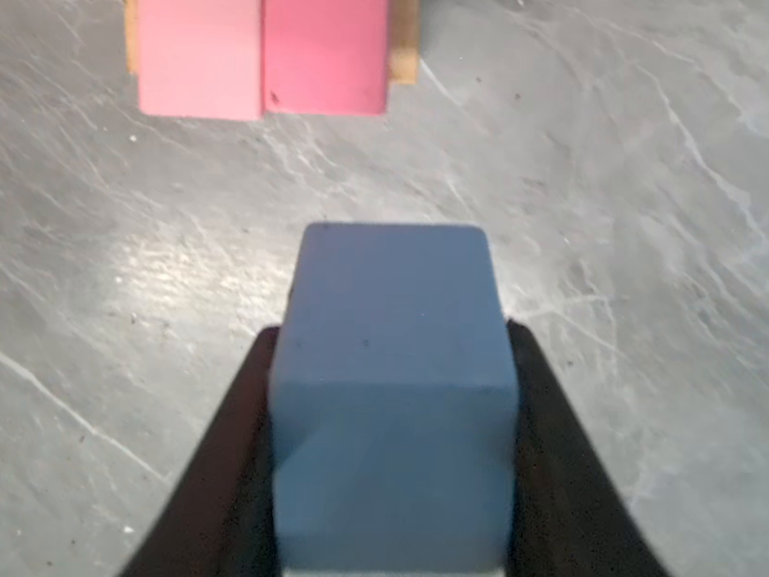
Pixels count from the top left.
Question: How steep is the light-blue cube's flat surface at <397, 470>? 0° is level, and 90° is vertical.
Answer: 5 degrees.

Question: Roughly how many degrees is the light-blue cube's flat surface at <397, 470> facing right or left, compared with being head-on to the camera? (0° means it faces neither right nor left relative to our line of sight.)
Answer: 0 degrees.

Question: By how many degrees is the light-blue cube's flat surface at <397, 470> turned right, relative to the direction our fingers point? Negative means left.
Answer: -1

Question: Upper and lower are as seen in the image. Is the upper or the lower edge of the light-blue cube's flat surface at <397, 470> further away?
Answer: The lower edge.

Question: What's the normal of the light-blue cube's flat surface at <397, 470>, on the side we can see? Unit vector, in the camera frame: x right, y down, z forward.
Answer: (-0.02, 0.60, -0.80)

